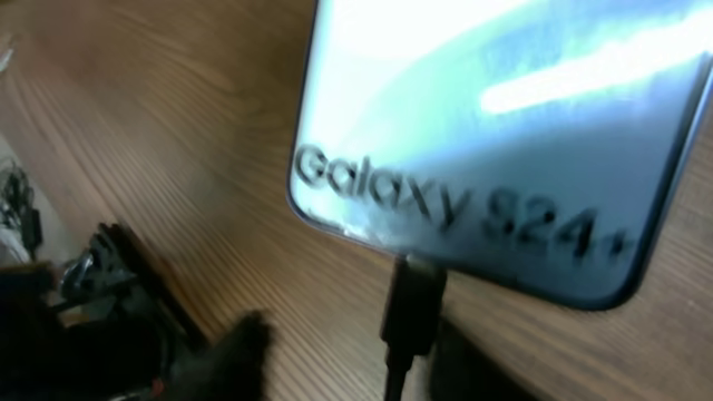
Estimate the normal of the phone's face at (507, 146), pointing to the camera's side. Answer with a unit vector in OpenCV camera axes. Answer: (-0.37, 0.12, -0.92)
